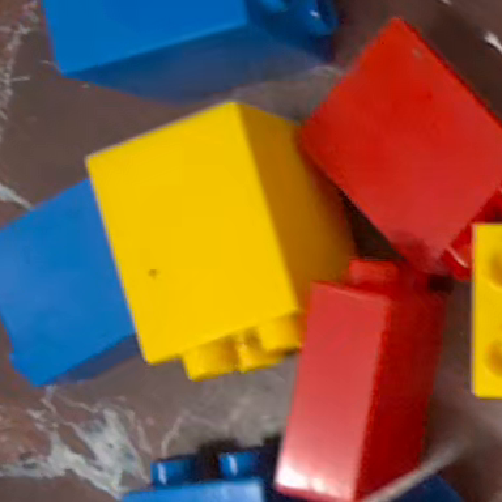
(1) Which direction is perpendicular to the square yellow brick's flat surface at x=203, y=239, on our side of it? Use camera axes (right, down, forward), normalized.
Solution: x=-0.53, y=-0.02, z=-0.85
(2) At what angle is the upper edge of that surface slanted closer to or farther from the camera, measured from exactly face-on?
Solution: 2 deg farther from the camera
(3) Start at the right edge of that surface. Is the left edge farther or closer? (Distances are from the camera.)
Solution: Farther
